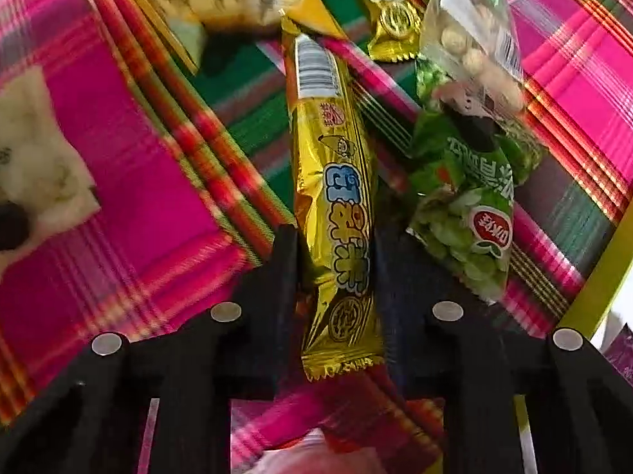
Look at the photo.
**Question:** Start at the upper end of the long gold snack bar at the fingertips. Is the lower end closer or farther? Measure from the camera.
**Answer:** closer

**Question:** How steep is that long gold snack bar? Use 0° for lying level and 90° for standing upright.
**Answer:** 3°

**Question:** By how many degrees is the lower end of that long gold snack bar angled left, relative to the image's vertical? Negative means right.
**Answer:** -6

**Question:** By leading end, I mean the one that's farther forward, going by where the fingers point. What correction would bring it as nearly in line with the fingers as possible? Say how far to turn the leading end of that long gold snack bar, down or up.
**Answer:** turn it 44° down

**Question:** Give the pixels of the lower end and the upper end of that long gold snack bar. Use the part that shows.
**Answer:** (352, 377) and (315, 19)

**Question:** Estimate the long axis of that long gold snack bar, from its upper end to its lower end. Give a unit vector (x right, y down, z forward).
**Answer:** (0.08, 0.96, -0.28)

